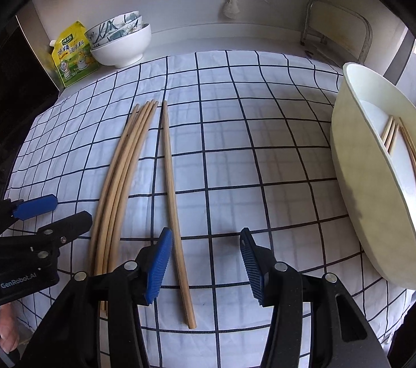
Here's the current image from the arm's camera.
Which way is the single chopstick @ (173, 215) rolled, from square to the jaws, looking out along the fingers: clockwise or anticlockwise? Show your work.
Ends: upper (165, 100); lower (193, 328)
Axis, lower to upper (right, down, forward): [-0.18, -0.89, 0.43]
Fingers: [-0.02, -0.21, 0.98]
Result: anticlockwise
